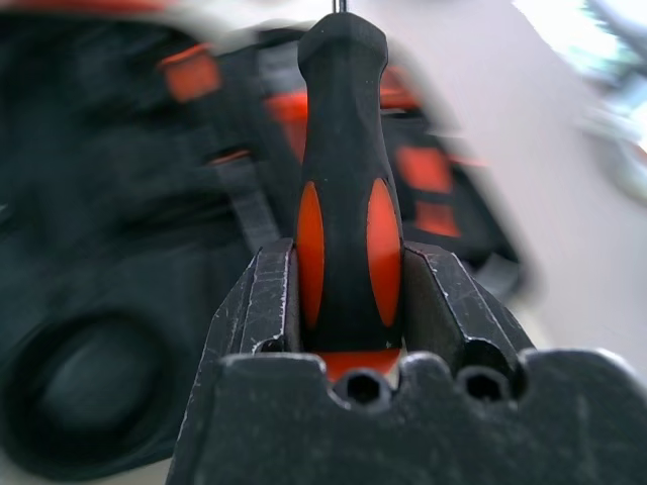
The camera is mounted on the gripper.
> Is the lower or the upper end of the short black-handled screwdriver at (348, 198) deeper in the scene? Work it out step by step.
Ends: lower (357, 379); upper (338, 0)
Axis, upper to lower (right, down, forward): (0.03, 0.97, -0.25)
Result: the upper end
